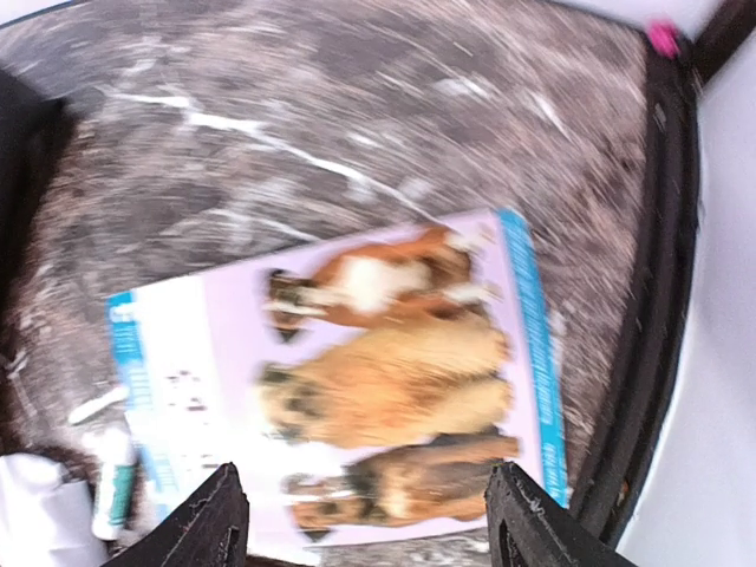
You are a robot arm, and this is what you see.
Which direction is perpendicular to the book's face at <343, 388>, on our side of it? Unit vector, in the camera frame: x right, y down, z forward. x=-0.10, y=-0.06, z=-0.99
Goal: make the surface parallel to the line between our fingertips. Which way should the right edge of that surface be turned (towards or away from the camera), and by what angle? Turn it 7 deg away from the camera.
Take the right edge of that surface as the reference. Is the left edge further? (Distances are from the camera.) Yes.
